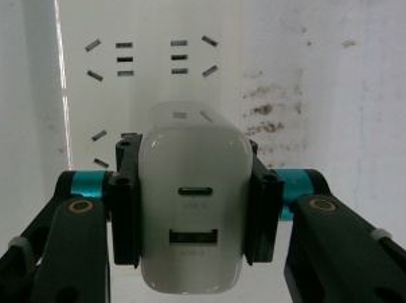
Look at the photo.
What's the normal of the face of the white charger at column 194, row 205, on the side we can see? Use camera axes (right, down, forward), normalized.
(0.15, 0.27, -0.95)

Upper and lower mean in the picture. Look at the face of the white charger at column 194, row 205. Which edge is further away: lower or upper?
Lower.

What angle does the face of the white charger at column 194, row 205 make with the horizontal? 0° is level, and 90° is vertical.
4°.

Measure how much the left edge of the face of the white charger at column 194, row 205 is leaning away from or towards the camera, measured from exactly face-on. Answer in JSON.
{"direction": "towards", "degrees": 7}

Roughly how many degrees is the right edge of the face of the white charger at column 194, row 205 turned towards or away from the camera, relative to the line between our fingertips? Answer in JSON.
{"direction": "towards", "degrees": 1}

